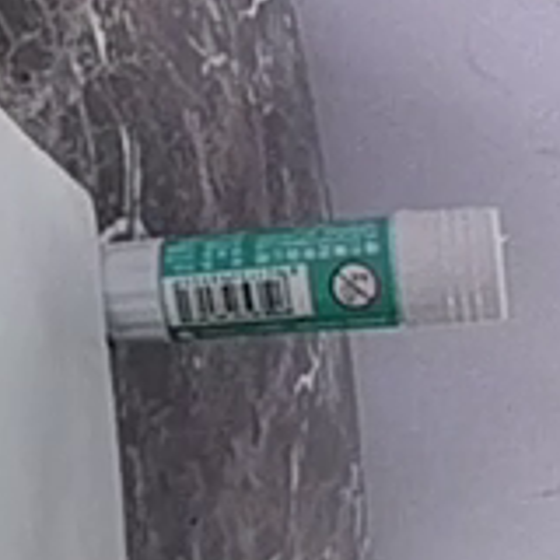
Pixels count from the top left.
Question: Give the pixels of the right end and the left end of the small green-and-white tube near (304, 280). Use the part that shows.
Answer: (503, 264) and (106, 299)

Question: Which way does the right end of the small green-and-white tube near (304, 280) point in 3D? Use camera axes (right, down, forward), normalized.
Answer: [0.98, -0.10, -0.15]

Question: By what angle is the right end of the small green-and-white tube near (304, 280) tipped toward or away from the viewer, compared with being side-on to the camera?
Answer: Toward the viewer by 8 degrees

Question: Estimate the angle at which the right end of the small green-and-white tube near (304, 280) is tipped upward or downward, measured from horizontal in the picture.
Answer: Upward by 5 degrees

